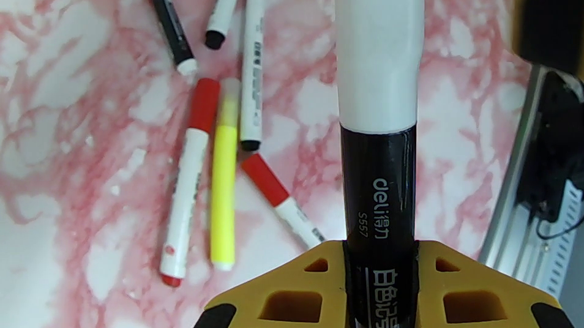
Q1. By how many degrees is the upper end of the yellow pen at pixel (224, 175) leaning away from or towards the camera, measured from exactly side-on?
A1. away from the camera by 11 degrees

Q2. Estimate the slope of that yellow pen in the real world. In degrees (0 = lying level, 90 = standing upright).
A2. 1 degree

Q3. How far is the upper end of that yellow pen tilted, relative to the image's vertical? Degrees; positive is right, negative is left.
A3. 3

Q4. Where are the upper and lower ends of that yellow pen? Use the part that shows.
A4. (231, 78) and (222, 270)

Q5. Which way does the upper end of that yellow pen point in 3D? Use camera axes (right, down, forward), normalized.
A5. x=0.03, y=-0.98, z=0.21

